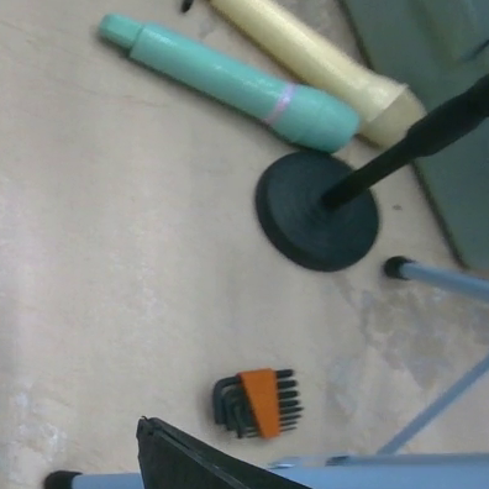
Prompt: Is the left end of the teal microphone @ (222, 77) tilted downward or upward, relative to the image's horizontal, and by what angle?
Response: Up by 25°.

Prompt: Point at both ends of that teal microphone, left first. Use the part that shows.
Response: (101, 21) and (350, 138)

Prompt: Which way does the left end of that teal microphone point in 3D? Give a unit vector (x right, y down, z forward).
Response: [-0.85, -0.47, -0.24]

